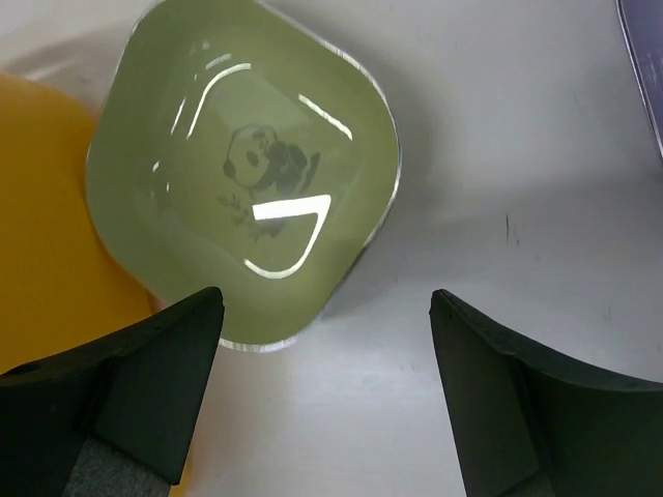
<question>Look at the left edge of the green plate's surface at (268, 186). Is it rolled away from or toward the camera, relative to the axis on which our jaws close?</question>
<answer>away from the camera</answer>
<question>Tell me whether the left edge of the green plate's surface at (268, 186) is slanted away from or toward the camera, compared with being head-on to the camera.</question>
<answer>away from the camera</answer>
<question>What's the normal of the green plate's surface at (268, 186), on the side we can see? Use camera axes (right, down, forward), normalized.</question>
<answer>[-0.32, 0.19, -0.93]</answer>
